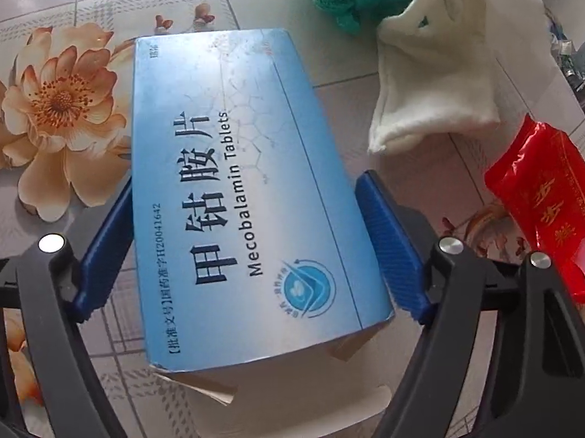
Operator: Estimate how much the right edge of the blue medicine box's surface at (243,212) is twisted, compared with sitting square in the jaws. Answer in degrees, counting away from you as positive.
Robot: 5
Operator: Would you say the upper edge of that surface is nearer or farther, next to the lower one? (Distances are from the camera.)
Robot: Farther.
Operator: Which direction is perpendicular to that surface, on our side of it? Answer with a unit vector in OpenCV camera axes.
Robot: [0.22, -0.34, -0.91]
